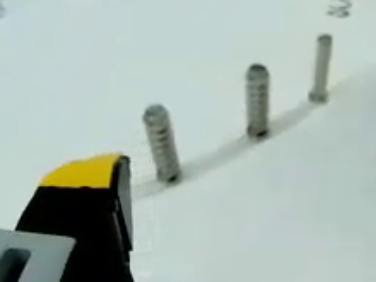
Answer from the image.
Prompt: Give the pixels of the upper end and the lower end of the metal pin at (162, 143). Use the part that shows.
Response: (153, 104) and (171, 182)

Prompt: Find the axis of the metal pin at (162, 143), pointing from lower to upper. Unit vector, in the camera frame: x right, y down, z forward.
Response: (-0.10, -0.70, -0.71)

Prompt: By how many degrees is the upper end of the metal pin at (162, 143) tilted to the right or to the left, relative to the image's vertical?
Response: to the left by 13°

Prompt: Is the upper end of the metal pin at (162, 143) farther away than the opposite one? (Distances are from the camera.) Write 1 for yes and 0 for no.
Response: 0

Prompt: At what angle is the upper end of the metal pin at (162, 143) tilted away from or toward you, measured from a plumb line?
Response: 0°

